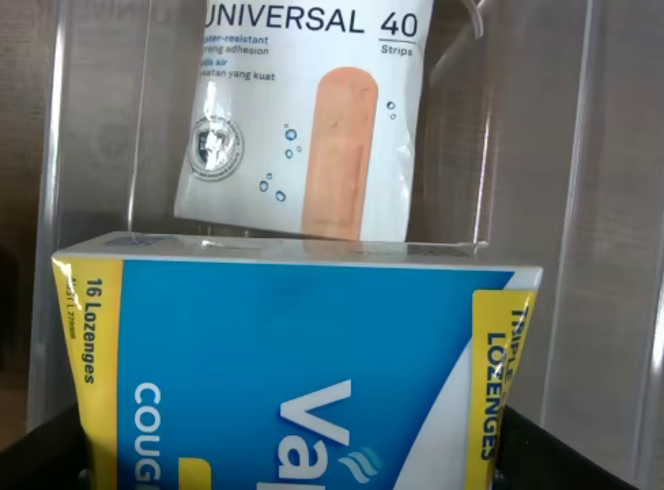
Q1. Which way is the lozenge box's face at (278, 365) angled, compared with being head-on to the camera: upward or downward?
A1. Down

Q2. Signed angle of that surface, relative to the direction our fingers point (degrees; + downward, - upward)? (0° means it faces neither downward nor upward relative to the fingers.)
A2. -20

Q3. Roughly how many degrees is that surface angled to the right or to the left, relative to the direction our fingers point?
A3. Right by 2 deg

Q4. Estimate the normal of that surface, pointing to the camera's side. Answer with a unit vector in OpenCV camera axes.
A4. (0.10, 0.09, -0.99)

